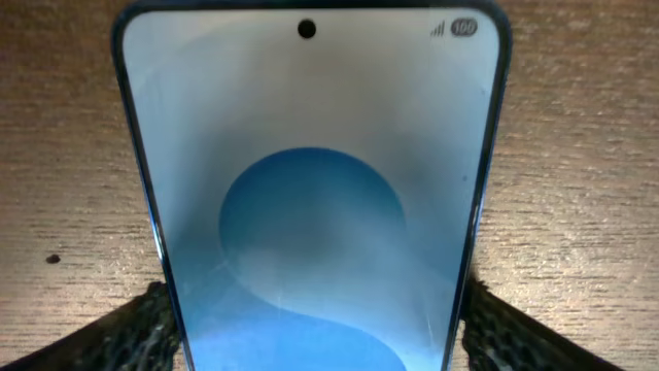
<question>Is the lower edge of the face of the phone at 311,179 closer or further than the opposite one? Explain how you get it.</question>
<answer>Normal (right, down, forward): x=0.00, y=0.34, z=-0.94
Result: further</answer>
